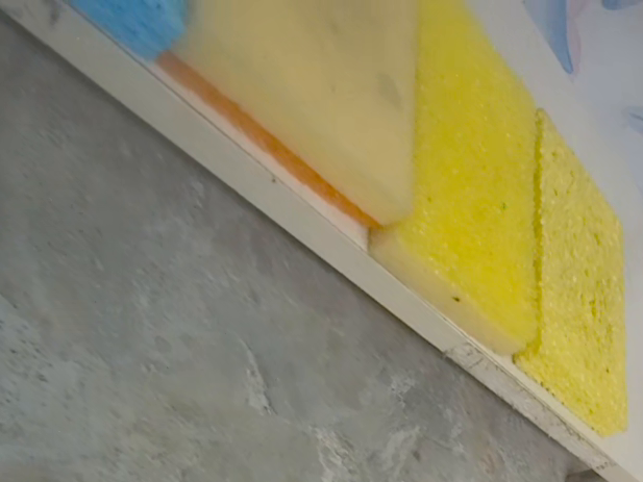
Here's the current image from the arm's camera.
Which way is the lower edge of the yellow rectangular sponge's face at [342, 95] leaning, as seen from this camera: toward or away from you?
Toward me.
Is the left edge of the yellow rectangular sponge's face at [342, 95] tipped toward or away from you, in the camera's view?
Toward me.
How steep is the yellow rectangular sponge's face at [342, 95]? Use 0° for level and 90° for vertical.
1 degree.
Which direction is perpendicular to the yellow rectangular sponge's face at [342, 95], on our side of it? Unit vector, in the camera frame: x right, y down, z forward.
(0.66, -0.36, -0.66)
